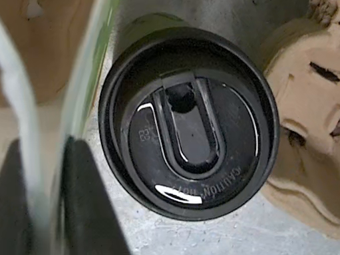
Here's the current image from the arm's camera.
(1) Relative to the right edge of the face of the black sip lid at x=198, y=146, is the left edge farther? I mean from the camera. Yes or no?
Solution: No.
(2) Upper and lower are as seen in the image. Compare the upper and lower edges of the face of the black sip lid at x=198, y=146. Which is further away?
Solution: Lower.
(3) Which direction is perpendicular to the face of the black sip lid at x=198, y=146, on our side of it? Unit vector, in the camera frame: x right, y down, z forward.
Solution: x=0.20, y=0.44, z=-0.88
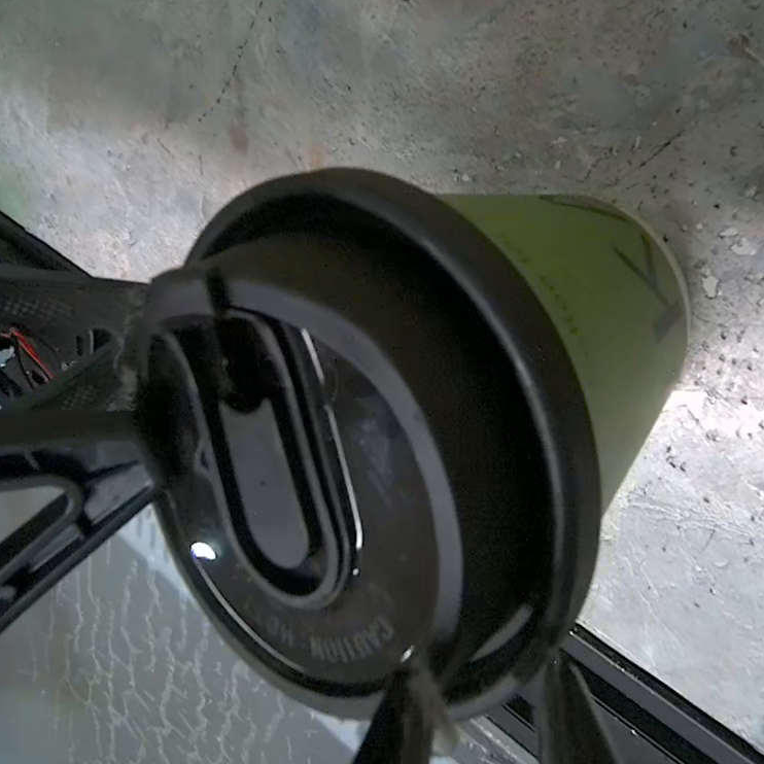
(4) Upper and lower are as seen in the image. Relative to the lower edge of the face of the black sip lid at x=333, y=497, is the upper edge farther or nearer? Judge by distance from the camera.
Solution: Nearer.
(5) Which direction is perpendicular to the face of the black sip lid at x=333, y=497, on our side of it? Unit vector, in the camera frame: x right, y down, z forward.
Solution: x=-0.59, y=0.31, z=-0.75
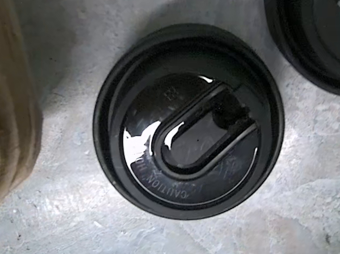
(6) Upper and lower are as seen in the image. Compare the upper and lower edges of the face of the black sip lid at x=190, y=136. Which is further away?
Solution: Lower.
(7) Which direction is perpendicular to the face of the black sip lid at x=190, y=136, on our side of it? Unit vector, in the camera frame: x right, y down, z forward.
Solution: x=-0.04, y=0.39, z=-0.92
